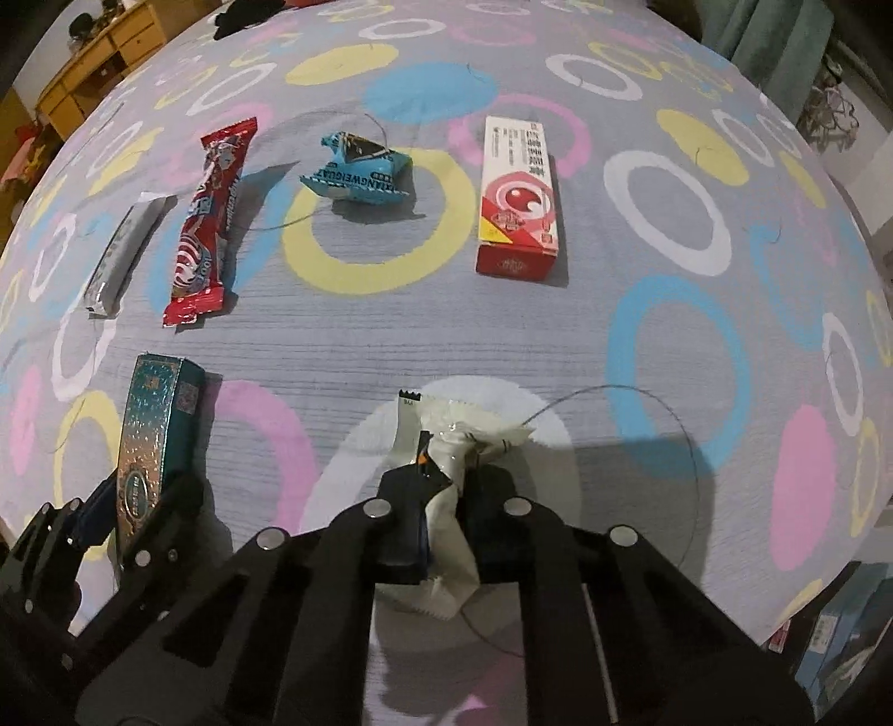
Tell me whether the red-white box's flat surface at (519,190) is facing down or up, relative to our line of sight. up
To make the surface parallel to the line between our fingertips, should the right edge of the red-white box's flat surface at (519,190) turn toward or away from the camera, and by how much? turn it away from the camera by 1 degree
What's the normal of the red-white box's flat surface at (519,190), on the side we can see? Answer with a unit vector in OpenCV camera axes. [-0.01, -0.31, -0.95]
